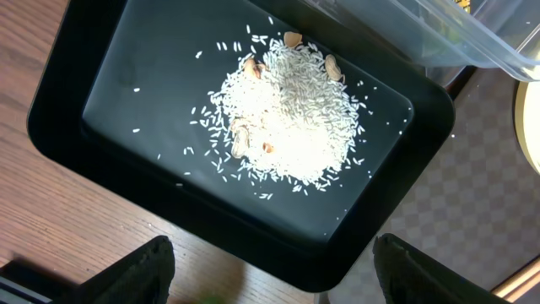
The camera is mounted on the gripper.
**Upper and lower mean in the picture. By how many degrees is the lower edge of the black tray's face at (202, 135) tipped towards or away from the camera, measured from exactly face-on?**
10 degrees away

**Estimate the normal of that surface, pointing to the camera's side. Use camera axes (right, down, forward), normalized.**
x=-0.04, y=0.23, z=-0.97

